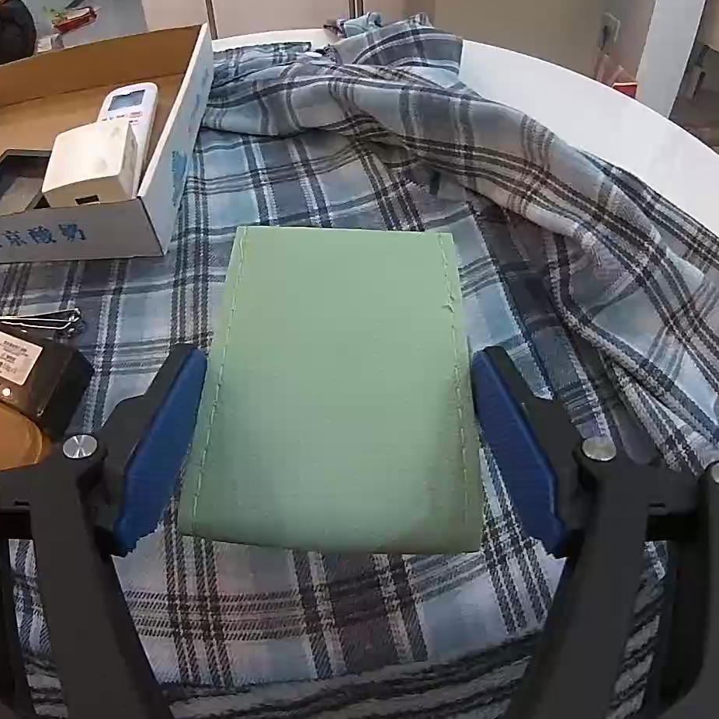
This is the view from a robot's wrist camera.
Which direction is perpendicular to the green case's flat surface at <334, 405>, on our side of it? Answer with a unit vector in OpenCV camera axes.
[0.04, -0.46, -0.89]
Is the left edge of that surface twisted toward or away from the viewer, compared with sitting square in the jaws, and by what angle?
0°
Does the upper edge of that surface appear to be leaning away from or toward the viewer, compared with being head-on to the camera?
away
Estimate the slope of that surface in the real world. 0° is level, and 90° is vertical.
3°
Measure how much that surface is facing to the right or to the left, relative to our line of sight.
0°
